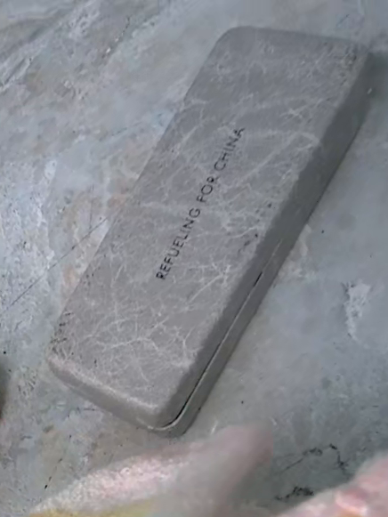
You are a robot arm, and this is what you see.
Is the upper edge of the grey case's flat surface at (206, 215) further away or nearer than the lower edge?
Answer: Further away
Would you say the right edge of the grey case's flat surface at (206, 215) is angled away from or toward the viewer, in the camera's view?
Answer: Toward
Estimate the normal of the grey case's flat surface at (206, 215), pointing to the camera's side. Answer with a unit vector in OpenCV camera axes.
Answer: [-0.14, -0.55, -0.83]
